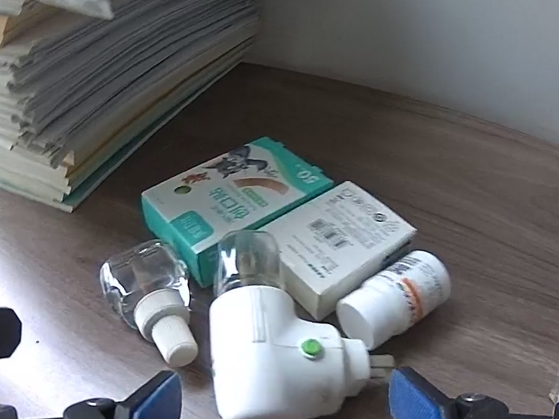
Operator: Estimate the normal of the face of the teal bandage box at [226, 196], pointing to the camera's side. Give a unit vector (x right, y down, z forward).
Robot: [-0.01, -0.75, -0.66]
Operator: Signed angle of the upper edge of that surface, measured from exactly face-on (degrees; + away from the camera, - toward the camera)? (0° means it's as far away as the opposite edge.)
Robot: 50
